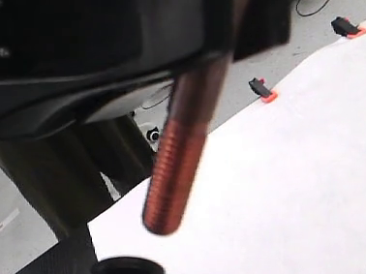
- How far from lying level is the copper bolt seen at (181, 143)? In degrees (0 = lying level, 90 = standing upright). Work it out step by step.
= Ends: upper (206, 49); lower (158, 234)
Axis, lower to upper (right, down, forward): [0.20, -0.81, -0.55]
Up: [-0.52, -0.69, -0.50]
Result: 47°.
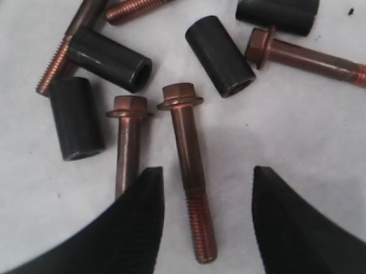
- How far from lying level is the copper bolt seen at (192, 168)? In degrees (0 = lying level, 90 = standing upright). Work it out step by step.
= Ends: lower (207, 262); upper (178, 84)
Axis, upper to lower (right, down, forward): [0.17, 0.99, 0.00]
Up: [-0.13, -0.07, -0.99]
Result: 6°.
